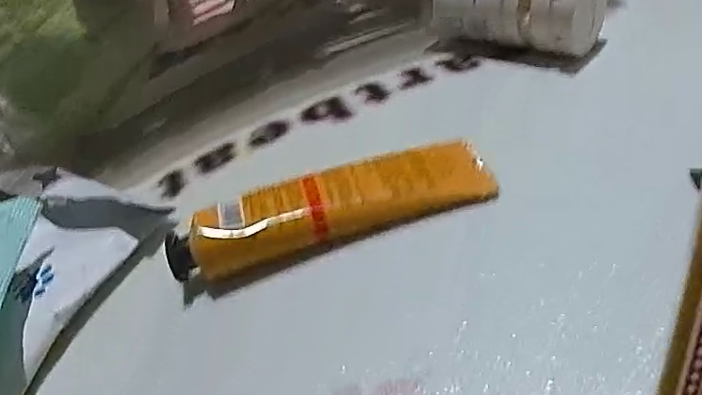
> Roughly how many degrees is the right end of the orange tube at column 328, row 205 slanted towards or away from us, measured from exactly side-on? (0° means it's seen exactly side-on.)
6 degrees away from us
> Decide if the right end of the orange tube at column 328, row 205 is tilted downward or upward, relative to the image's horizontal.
upward
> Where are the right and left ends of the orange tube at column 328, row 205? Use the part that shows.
column 492, row 161 and column 170, row 266
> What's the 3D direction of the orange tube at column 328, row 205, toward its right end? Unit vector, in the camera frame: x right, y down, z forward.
x=0.95, y=-0.27, z=0.14
